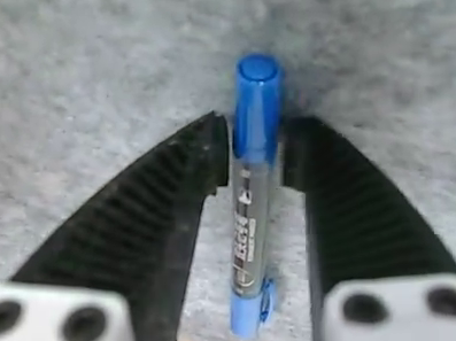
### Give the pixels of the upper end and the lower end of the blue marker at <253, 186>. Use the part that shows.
<260, 54> and <245, 338>

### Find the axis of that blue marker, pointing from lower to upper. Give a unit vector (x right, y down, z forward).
[0.00, -0.62, -0.79]

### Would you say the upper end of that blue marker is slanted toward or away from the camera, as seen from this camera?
toward

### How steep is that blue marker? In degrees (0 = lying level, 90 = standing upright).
4 degrees

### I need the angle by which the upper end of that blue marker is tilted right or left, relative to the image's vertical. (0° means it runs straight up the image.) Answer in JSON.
{"direction": "right", "degrees": 3}

